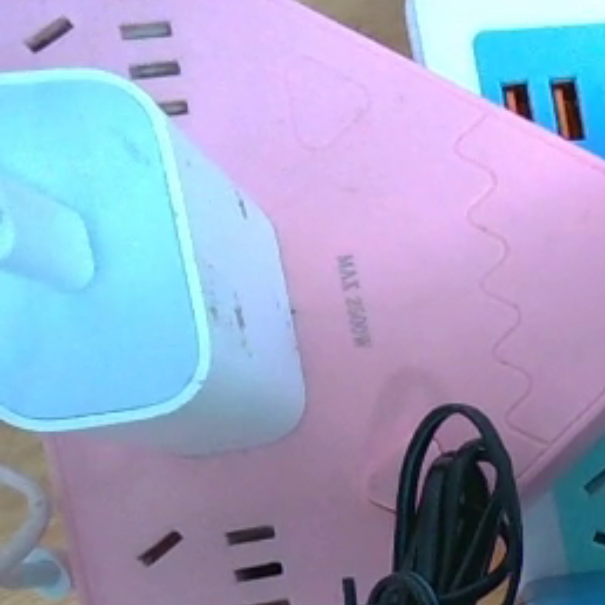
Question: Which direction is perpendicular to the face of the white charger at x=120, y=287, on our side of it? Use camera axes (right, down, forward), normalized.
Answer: x=-0.19, y=-0.20, z=-0.96

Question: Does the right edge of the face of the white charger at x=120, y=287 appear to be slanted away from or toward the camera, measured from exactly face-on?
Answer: Toward the camera.

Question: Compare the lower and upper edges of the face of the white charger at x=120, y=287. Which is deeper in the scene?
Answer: The upper edge.

